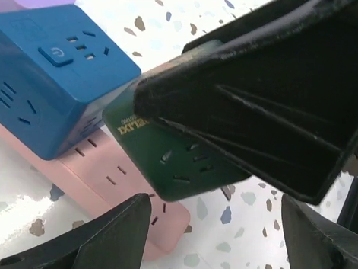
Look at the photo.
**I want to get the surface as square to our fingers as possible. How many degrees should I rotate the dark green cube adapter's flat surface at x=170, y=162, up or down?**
turn it down by 18 degrees

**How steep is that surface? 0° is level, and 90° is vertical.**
69 degrees

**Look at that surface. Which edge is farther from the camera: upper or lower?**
lower

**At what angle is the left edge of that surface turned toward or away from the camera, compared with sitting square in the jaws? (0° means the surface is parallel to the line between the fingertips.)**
away by 7 degrees

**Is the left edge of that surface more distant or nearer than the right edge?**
more distant

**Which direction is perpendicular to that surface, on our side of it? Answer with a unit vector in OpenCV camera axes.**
x=-0.26, y=0.45, z=-0.86

